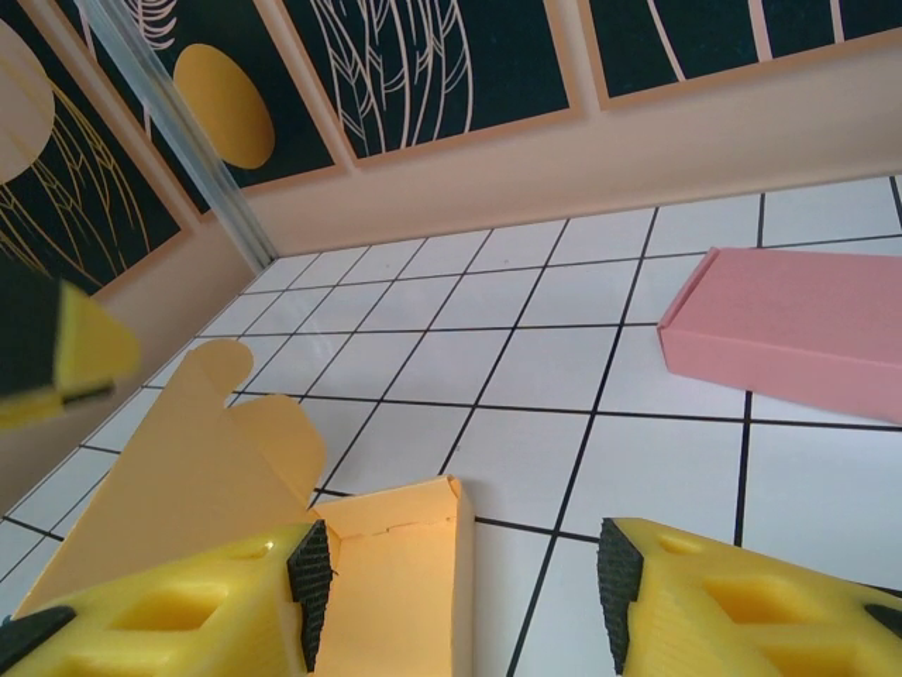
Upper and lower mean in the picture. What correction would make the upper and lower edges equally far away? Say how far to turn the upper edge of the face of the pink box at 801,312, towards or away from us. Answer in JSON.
{"turn": "towards", "degrees": 51}
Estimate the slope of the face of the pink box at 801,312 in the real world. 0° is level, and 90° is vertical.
1 degree
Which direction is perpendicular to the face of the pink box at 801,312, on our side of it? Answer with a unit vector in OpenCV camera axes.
[-0.37, -0.75, -0.54]
